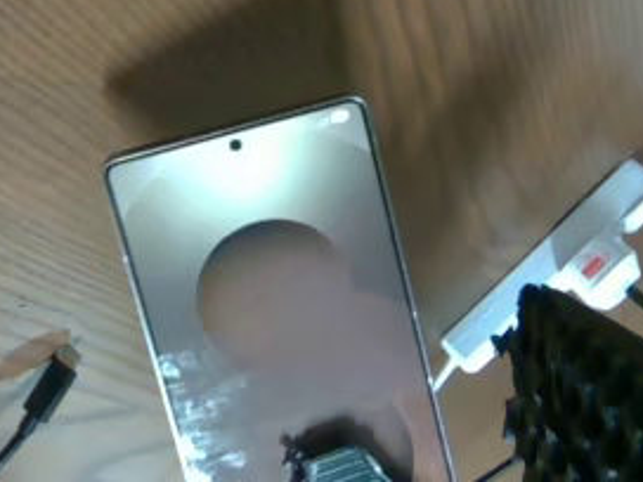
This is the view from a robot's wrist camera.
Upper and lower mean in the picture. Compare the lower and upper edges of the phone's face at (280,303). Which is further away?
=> lower
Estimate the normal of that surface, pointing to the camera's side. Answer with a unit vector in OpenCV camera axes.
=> (0.24, 0.38, -0.90)
